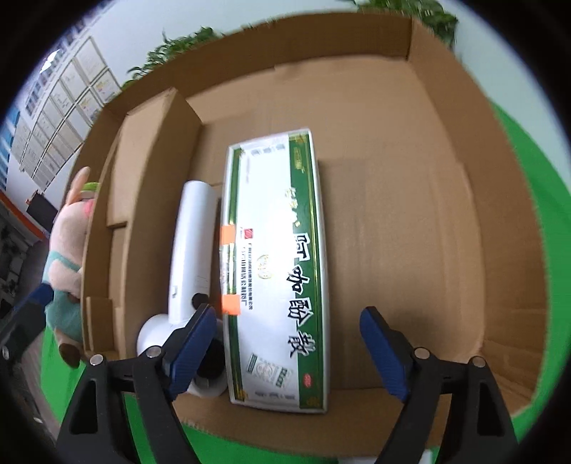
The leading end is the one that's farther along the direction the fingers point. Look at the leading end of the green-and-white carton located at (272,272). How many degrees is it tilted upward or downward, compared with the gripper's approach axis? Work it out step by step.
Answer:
Ends: upper (273,128); lower (276,415)
Axis, lower to upper (right, down, forward): x=-0.02, y=-0.96, z=0.29
Fingers: x=0.01, y=-0.19, z=0.98
Result: 62° up
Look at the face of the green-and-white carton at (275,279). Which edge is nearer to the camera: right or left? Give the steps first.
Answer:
Normal (right, down, forward): x=-0.26, y=-0.28, z=-0.93
Result: right
